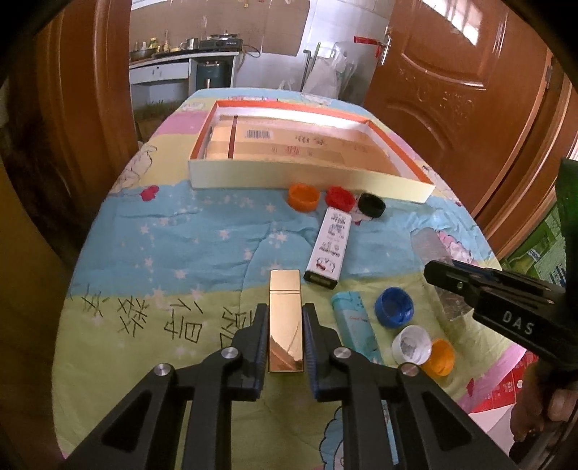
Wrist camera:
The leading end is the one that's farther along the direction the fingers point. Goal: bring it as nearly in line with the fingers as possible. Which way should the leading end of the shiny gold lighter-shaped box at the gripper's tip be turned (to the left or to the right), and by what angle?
Turn it right by 1 degree.
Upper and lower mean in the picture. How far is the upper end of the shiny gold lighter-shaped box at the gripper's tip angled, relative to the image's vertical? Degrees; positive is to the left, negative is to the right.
1
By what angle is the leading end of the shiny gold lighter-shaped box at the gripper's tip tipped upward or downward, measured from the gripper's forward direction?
Up by 35 degrees.
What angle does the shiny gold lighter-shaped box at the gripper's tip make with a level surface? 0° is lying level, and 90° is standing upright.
3 degrees.
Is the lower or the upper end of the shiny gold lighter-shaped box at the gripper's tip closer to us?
Lower.
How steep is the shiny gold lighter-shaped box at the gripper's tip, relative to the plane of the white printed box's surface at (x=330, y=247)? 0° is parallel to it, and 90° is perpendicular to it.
3 degrees.
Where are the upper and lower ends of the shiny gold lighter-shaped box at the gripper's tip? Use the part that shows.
(x=284, y=270) and (x=286, y=372)
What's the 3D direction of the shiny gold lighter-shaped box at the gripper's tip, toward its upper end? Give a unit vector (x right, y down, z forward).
(-0.02, -0.72, 0.69)
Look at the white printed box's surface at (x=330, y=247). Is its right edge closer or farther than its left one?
Farther.
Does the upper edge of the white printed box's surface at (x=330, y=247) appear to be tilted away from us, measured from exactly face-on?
Yes.
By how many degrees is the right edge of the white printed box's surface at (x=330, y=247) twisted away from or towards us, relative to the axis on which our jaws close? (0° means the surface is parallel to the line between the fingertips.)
Away by 8 degrees.
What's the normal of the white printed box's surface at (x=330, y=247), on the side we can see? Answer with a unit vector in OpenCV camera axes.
(0.16, -0.65, -0.74)
